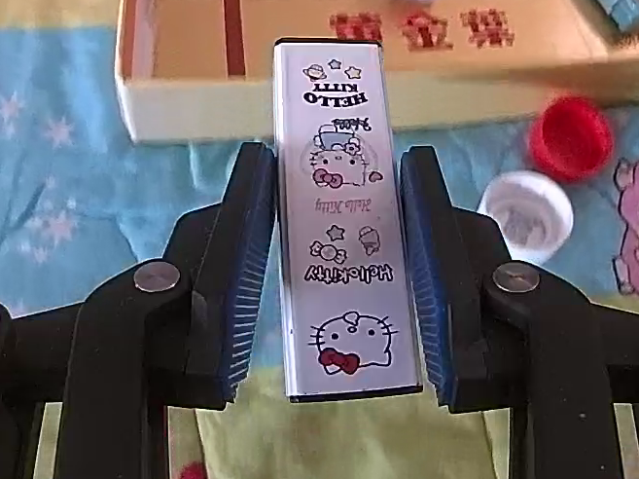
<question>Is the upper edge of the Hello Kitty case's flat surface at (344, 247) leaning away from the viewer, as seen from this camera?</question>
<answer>yes</answer>
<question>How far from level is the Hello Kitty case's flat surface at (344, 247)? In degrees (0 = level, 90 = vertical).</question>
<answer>10 degrees</answer>
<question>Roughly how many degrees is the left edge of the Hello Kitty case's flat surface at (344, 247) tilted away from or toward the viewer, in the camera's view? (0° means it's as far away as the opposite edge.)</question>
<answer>toward the viewer by 8 degrees</answer>
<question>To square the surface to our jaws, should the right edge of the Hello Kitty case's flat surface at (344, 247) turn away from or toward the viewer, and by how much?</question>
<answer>turn it toward the viewer by 7 degrees</answer>
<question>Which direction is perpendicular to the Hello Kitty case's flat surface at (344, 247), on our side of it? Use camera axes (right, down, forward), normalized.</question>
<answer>[0.09, -0.21, -0.97]</answer>
